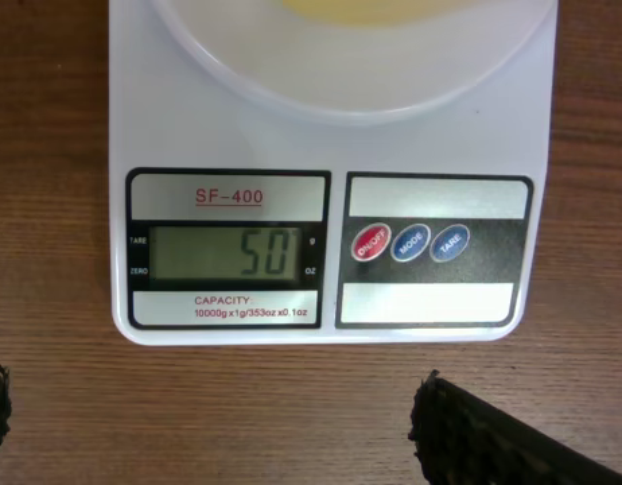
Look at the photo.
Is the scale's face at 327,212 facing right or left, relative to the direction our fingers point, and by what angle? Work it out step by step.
Normal (right, down, forward): [0.27, 0.17, -0.95]
Fingers: [-0.18, -0.44, 0.88]
Result: right by 4 deg
